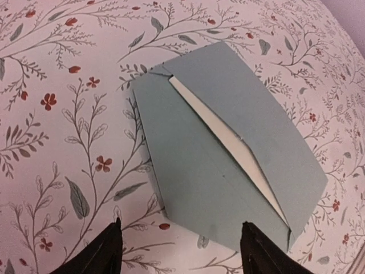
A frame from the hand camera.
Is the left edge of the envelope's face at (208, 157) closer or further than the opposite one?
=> Closer.
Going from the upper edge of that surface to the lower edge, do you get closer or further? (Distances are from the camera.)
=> Closer.
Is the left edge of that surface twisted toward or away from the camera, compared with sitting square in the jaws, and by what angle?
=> Toward the camera by 14 degrees.
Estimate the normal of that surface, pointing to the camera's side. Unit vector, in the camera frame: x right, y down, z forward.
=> (0.24, -0.27, -0.93)
